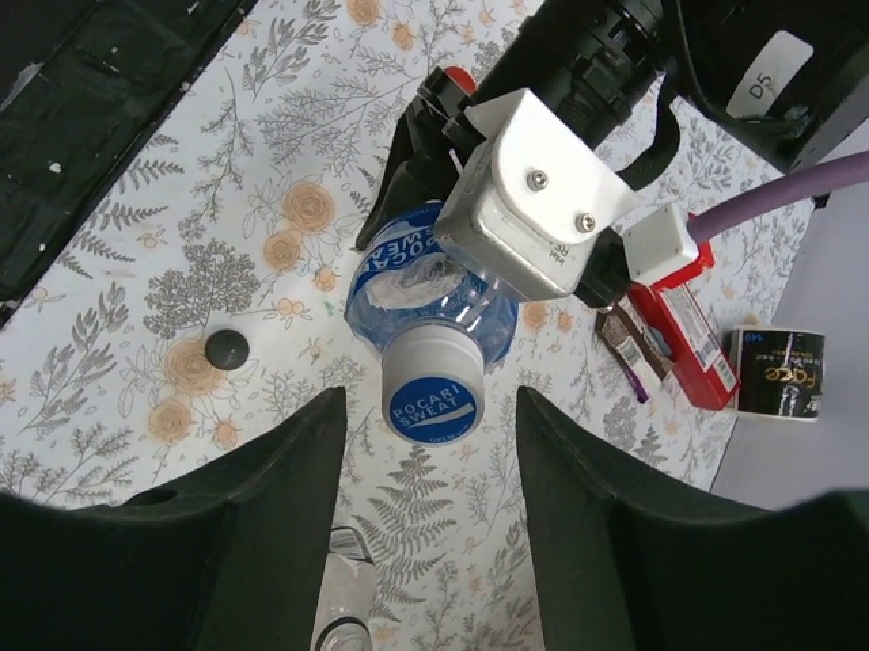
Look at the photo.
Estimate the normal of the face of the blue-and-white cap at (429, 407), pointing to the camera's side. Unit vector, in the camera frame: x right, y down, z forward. [-0.05, 0.50, -0.87]
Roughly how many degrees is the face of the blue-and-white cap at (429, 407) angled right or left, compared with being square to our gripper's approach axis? 2 deg left.
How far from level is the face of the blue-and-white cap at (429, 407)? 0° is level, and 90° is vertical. 42 deg.
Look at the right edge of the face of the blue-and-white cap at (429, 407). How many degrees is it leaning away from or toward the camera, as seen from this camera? 4 deg toward the camera.
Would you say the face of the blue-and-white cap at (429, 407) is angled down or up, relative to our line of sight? Down.
